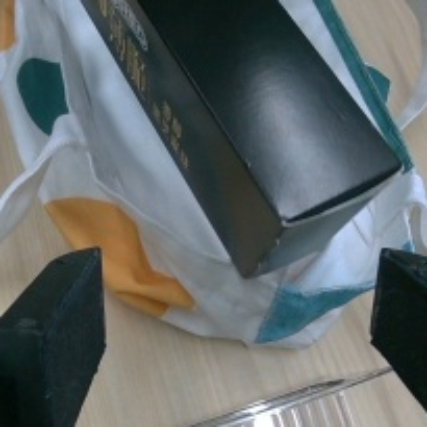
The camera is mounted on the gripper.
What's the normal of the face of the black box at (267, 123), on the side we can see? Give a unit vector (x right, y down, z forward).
(0.10, -0.39, -0.92)
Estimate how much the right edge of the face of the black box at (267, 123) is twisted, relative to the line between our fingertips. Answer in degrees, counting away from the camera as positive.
3
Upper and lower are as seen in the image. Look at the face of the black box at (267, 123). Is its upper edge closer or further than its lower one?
further
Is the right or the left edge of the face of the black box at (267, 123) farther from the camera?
the right edge
